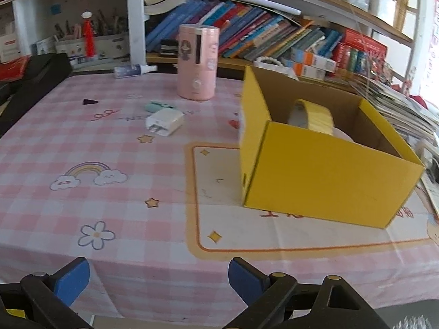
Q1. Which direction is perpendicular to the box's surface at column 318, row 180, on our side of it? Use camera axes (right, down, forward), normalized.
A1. x=-0.04, y=0.60, z=-0.80

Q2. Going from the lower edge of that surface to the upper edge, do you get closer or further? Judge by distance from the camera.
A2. Closer.

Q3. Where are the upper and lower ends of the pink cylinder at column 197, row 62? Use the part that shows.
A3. column 198, row 24 and column 195, row 100

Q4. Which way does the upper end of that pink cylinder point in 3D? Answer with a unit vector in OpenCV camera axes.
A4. x=0.14, y=-0.79, z=-0.60

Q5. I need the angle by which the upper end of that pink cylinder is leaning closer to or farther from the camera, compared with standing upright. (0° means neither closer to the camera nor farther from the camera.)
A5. 0°.

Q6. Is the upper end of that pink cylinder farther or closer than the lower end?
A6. Closer.

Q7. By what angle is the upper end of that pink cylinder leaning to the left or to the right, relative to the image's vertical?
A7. To the right by 3°.

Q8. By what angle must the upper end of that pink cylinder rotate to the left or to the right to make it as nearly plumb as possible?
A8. Turn it to the right by 1°.

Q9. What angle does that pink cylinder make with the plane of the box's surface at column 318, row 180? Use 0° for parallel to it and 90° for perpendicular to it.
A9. 1°.

